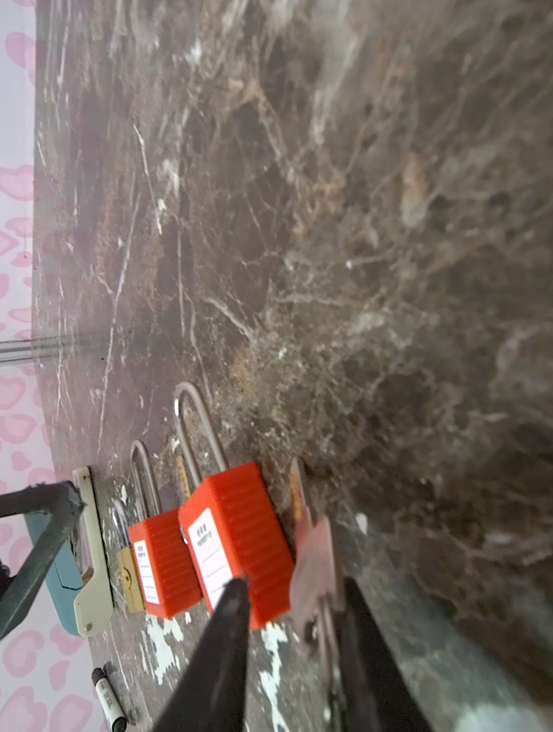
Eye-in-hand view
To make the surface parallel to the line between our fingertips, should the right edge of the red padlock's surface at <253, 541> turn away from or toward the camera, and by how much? turn it 23° toward the camera
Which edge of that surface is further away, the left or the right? the right edge
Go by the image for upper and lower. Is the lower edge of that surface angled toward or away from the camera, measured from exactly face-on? toward the camera
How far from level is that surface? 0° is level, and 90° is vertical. 87°
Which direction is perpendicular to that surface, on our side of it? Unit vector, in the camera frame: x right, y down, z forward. x=0.38, y=-0.53, z=-0.76
